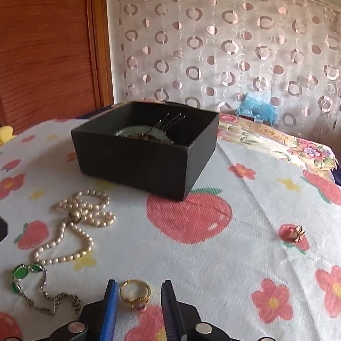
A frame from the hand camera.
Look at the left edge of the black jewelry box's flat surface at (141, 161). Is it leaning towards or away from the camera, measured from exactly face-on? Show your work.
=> Normal (right, down, forward): (-0.39, 0.47, -0.79)
Result: Away.
